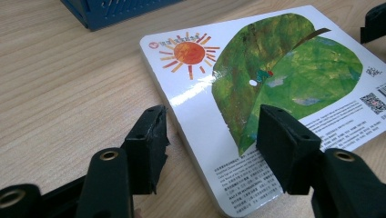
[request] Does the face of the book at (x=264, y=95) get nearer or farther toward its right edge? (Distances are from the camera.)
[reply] Farther
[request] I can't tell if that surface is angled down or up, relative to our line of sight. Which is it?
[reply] Up
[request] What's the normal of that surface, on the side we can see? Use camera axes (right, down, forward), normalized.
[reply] [0.10, -0.51, -0.85]
